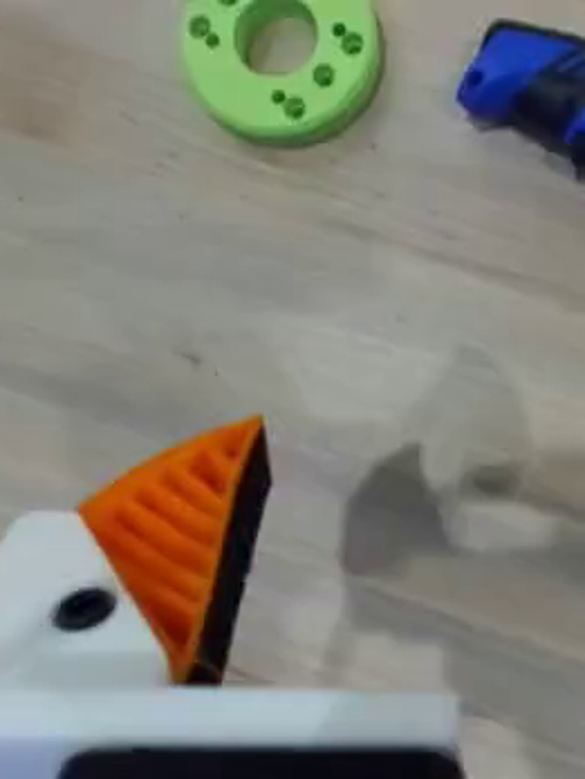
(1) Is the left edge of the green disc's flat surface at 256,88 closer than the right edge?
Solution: no
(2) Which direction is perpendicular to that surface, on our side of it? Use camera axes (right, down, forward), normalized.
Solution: [-0.23, -0.06, -0.97]
